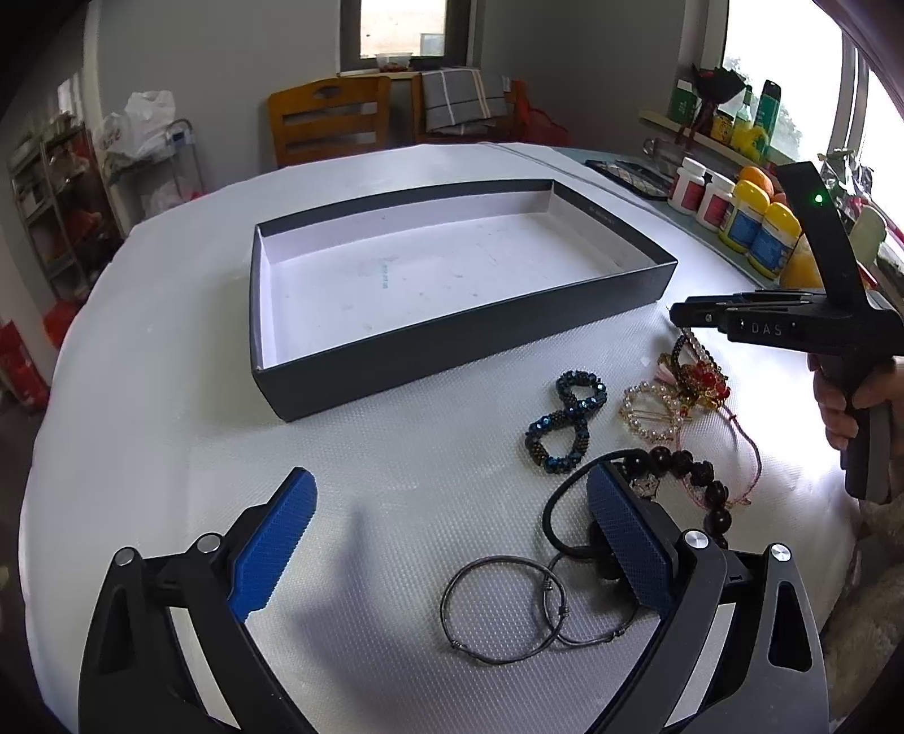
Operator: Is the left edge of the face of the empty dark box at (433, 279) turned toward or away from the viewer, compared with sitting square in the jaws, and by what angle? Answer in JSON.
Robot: {"direction": "toward", "degrees": 2}
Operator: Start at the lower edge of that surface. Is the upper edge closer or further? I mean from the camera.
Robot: Further.
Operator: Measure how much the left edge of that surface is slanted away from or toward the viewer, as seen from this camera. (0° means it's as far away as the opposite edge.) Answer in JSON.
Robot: {"direction": "toward", "degrees": 1}
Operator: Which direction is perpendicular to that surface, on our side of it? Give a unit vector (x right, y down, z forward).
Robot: (0.05, -0.65, -0.76)
